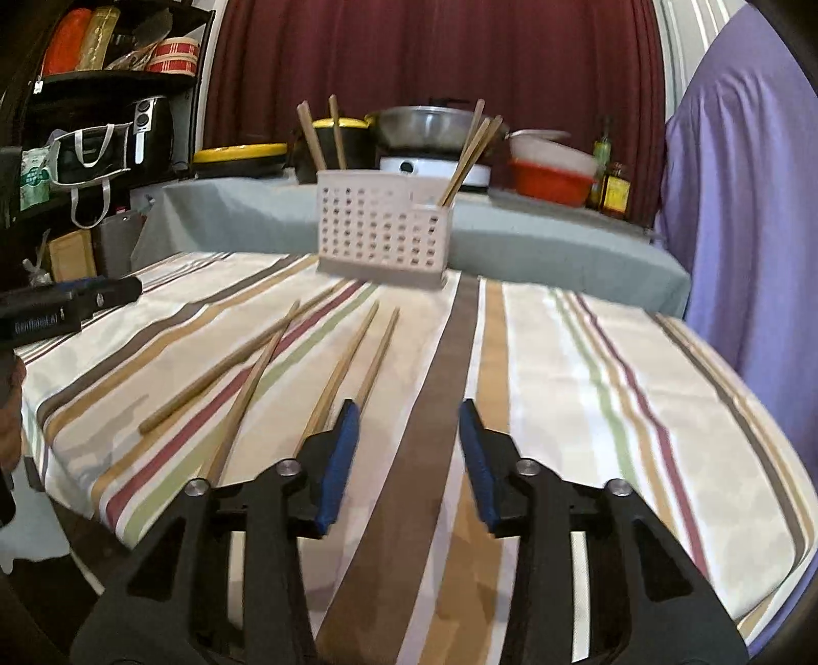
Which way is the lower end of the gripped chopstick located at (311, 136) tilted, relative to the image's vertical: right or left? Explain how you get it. Ends: lower (322, 171); upper (300, 102)
Result: right
